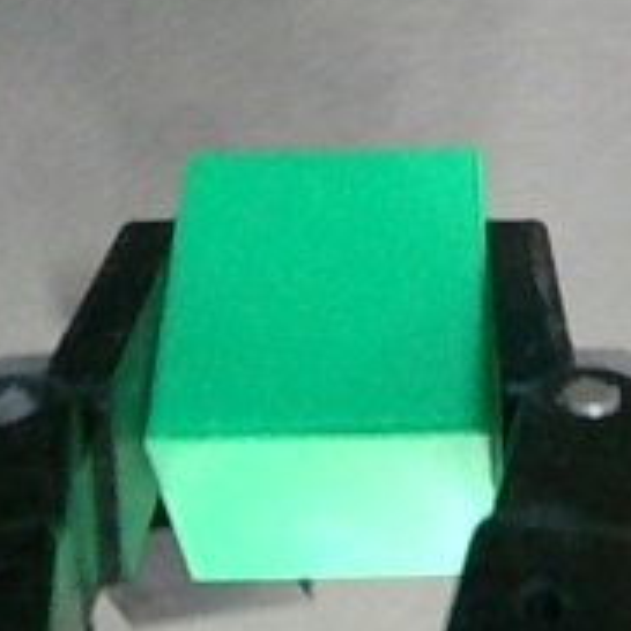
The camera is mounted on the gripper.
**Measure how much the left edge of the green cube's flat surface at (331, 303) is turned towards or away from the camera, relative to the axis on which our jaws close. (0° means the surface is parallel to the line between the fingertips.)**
0°

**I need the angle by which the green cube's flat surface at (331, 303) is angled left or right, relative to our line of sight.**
4° left

